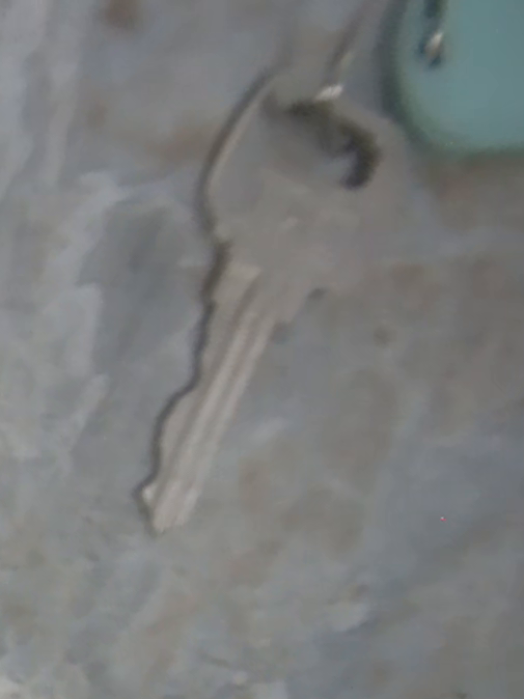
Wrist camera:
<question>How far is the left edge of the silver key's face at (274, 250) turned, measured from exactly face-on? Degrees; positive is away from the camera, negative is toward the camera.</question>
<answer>-48</answer>
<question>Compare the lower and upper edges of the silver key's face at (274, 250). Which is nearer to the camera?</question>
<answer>the lower edge</answer>
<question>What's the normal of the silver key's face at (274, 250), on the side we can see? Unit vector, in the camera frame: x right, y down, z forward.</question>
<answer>x=0.74, y=-0.09, z=-0.66</answer>
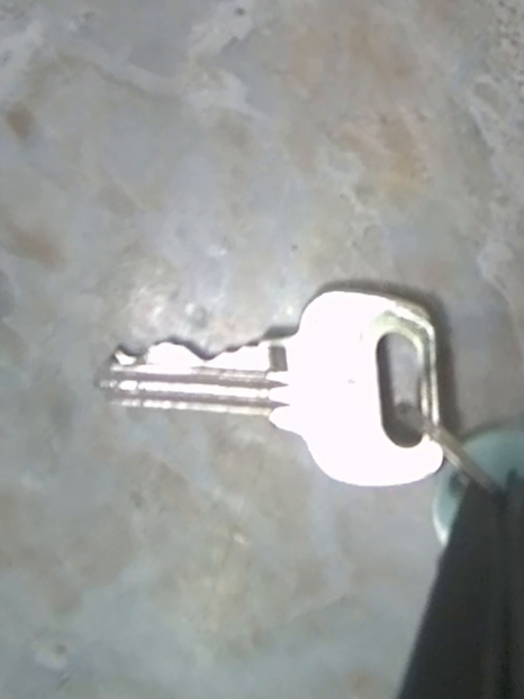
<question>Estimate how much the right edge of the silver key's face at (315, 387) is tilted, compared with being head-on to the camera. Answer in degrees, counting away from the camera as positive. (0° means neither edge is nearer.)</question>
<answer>-31</answer>
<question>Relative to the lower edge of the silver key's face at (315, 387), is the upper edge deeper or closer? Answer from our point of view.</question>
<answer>closer</answer>
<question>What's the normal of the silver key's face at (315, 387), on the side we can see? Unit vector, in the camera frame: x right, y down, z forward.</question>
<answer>x=-0.52, y=0.43, z=-0.74</answer>
